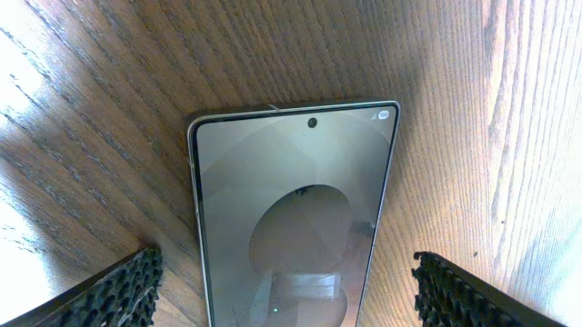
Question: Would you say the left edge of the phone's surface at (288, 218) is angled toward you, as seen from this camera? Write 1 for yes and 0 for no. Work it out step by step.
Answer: Normal (right, down, forward): (0.44, 0.41, -0.80)
Result: 1

